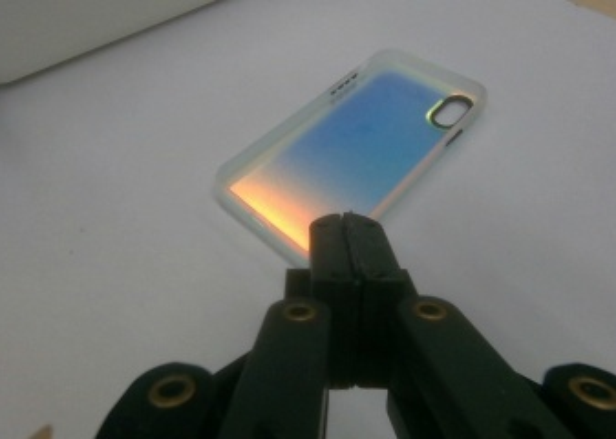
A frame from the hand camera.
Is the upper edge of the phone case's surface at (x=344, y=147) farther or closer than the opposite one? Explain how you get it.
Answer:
Normal (right, down, forward): [-0.01, -0.55, -0.83]
Result: farther
